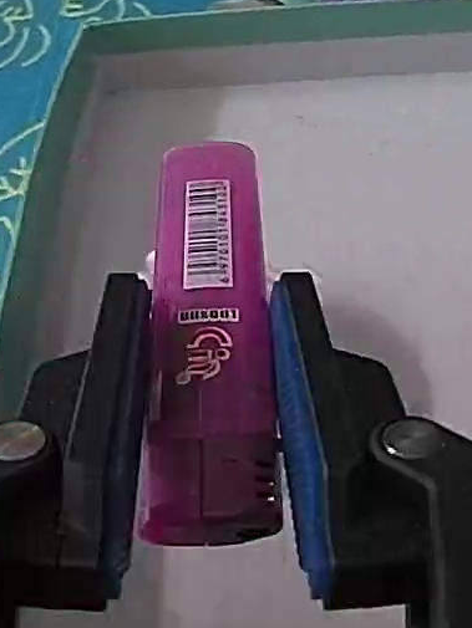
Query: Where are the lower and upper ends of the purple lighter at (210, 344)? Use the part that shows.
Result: (212, 544) and (207, 142)
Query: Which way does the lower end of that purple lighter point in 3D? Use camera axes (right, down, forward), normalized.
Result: x=0.03, y=0.87, z=-0.50
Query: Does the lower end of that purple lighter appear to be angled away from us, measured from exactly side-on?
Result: No.
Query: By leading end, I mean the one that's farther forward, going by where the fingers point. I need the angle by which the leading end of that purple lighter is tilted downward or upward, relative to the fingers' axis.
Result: Up by 29°.
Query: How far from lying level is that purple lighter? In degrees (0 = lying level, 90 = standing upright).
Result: 4°.
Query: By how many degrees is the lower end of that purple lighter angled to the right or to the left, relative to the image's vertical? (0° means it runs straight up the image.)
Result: Right by 1°.
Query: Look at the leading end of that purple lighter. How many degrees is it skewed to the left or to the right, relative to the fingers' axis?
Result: 0°.
